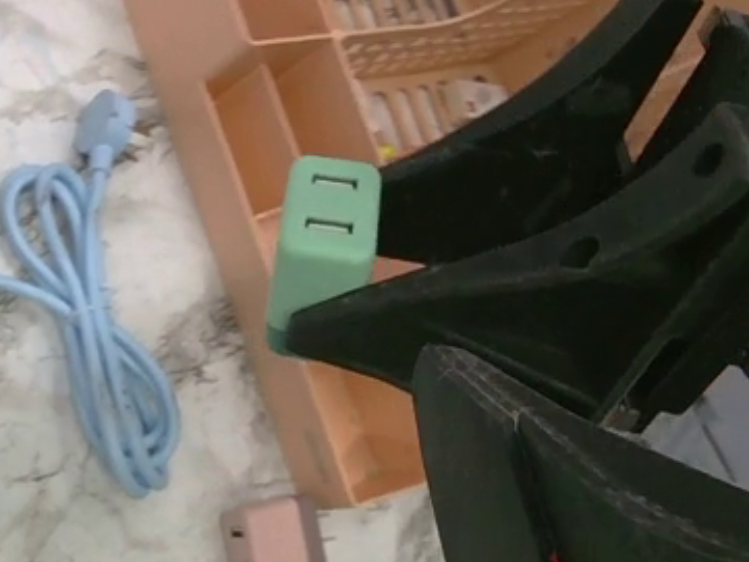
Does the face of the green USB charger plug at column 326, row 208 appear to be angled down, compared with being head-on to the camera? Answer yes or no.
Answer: no
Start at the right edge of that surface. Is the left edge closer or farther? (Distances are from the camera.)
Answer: closer
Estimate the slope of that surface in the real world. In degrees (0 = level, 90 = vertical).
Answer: 39 deg
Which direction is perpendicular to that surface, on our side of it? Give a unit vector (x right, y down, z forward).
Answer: (0.16, -0.65, -0.74)
